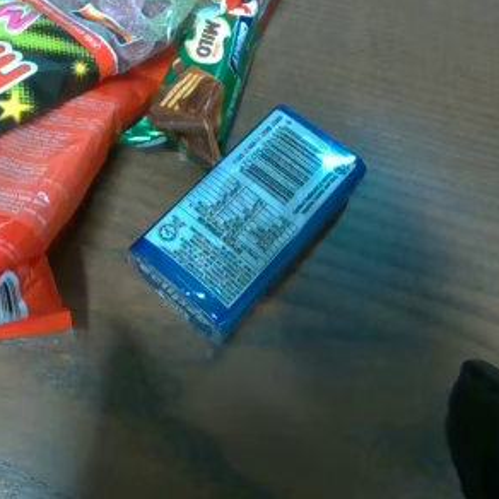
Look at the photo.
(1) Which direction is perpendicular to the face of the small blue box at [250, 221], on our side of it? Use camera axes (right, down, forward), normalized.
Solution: [0.13, -0.38, -0.92]
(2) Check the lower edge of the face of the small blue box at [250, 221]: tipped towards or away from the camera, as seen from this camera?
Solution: towards
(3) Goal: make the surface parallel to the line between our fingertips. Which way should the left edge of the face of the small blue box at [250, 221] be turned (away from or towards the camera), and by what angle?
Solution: turn it 1 degree away from the camera
